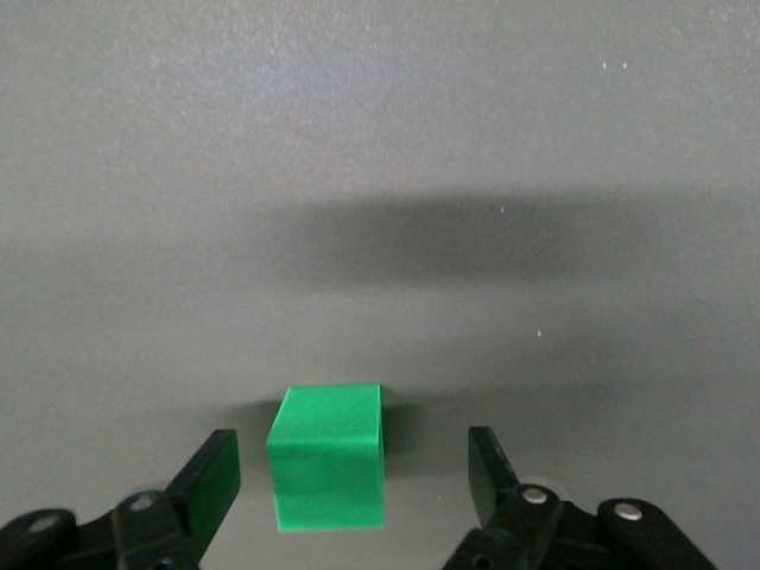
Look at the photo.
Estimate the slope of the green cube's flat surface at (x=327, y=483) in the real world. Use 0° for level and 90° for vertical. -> 2°
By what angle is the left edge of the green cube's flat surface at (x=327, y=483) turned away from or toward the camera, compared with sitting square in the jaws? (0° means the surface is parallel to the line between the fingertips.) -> Away by 1°
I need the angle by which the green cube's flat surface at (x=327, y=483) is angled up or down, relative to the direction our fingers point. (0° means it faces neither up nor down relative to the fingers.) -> Down by 9°
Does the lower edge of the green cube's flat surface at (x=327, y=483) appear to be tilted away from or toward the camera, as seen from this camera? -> Away
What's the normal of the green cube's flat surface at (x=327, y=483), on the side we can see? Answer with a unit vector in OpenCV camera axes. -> [-0.02, 0.23, -0.97]
